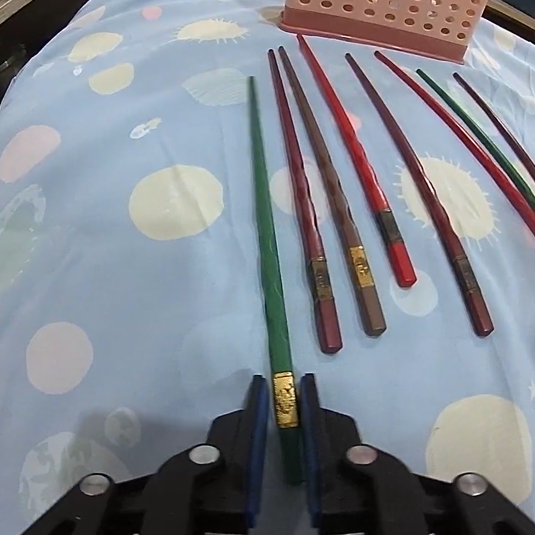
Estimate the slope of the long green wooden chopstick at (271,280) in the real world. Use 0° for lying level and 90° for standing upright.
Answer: 1 degree
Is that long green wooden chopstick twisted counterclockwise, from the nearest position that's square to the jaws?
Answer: yes
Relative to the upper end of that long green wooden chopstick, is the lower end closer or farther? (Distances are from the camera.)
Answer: closer
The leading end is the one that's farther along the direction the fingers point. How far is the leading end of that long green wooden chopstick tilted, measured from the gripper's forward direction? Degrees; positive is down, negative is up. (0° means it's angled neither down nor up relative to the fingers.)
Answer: -47
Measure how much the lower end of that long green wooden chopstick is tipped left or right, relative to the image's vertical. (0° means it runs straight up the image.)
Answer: 6 degrees right
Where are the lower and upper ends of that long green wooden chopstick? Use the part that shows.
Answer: (295,484) and (250,76)
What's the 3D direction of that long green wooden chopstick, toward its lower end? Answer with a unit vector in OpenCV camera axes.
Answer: (0.09, 0.85, -0.52)
